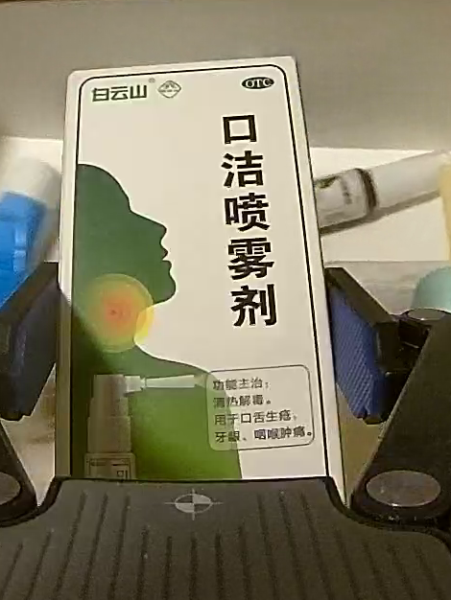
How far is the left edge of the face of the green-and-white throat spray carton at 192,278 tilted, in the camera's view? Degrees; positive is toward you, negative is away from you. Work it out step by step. Normal (right, down, forward): (-0.05, -0.26, -0.96)
Result: -5
